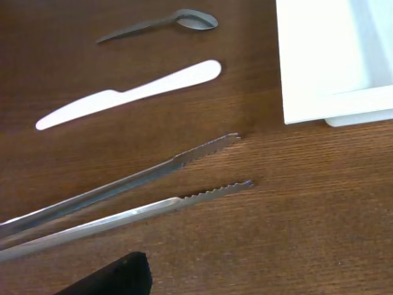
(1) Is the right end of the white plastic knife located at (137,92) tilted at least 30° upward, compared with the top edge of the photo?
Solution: No
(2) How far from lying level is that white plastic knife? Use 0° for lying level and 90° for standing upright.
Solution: 0°
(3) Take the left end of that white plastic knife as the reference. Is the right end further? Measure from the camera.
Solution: No
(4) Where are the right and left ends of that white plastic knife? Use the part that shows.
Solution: (221,67) and (33,122)
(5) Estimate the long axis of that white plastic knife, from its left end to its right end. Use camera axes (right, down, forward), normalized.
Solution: x=0.91, y=-0.26, z=-0.33
